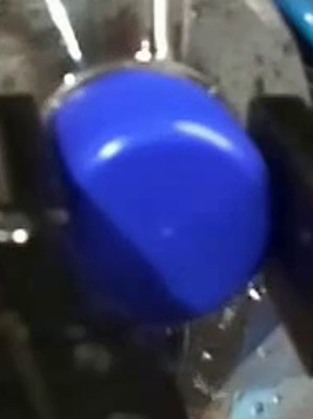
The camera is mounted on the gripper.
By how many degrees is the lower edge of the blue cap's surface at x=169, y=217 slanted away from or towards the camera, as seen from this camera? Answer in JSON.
{"direction": "away", "degrees": 18}

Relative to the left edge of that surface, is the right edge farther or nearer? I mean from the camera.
Farther

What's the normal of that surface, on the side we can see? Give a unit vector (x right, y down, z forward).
(0.23, 0.29, -0.93)

